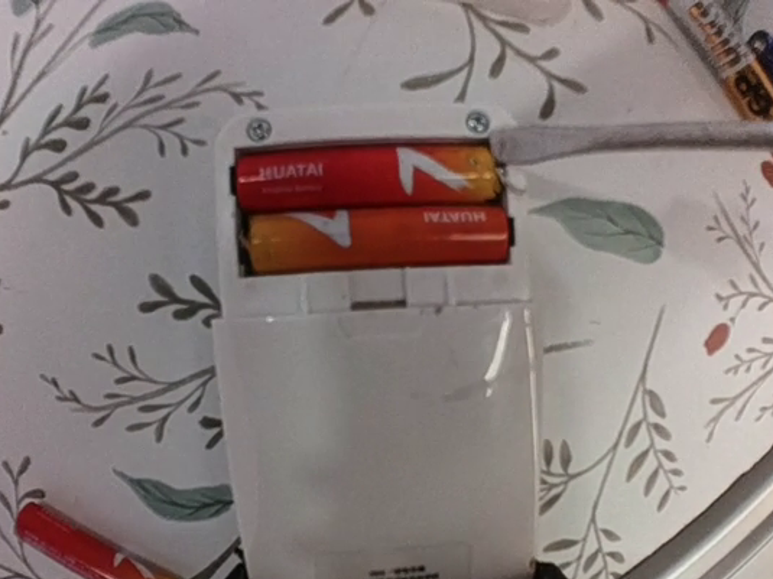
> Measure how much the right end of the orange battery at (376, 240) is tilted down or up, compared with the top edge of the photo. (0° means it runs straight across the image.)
2 degrees up
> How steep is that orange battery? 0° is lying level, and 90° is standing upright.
3 degrees
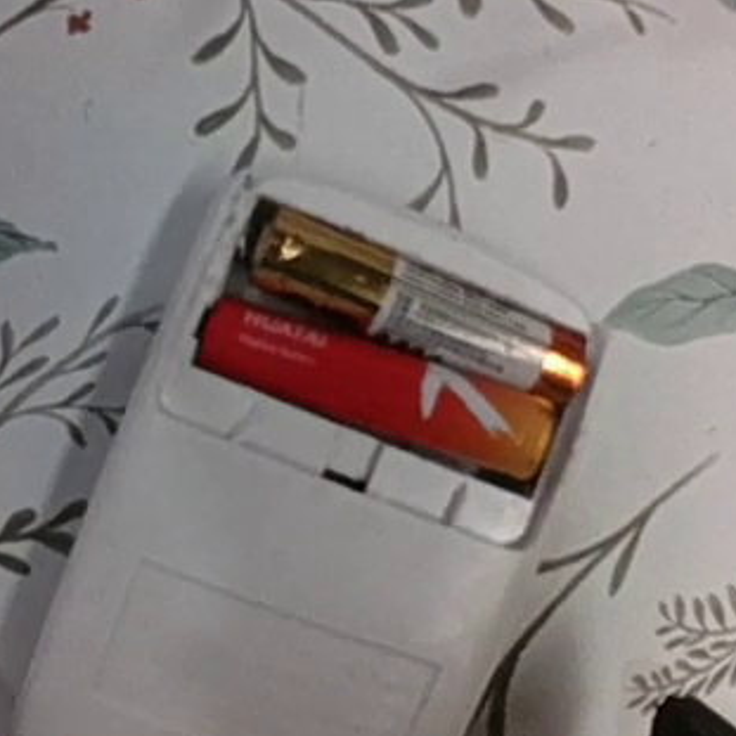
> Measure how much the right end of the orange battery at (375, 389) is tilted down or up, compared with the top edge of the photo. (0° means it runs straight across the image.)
19 degrees down
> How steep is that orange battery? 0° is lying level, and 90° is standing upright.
1 degree
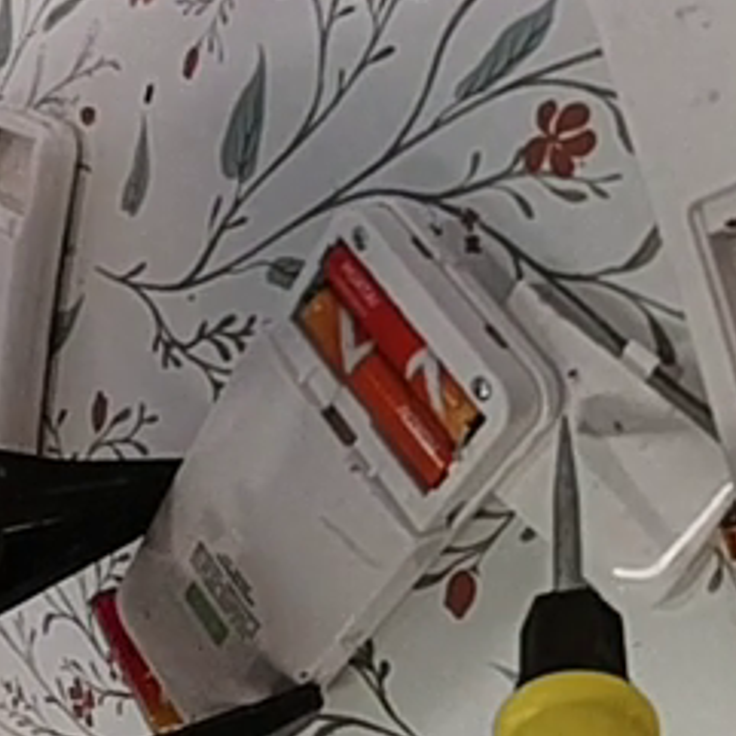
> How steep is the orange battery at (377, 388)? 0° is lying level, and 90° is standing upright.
4 degrees
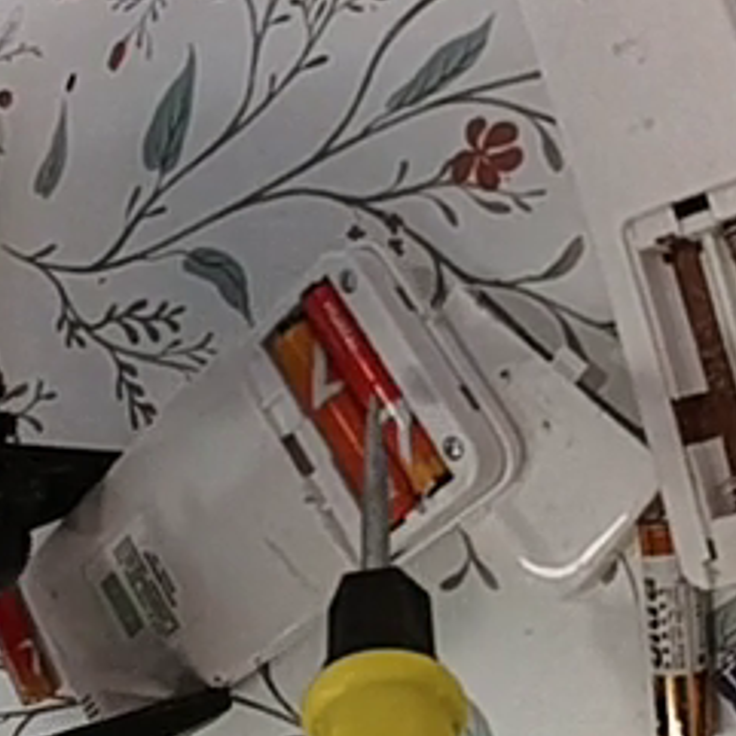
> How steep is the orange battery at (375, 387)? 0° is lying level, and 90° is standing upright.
2 degrees
